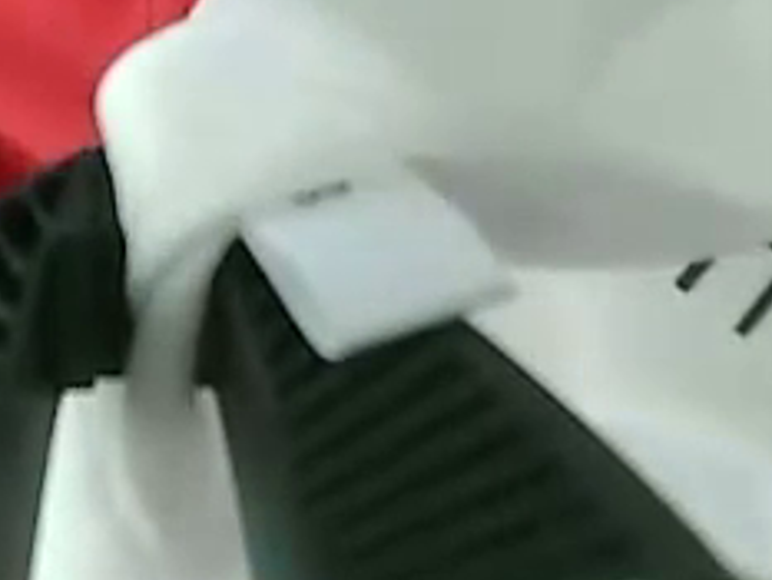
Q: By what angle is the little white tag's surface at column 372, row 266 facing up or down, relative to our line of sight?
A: 56 degrees up
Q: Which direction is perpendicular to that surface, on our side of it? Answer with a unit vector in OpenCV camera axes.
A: x=0.04, y=-0.82, z=-0.57
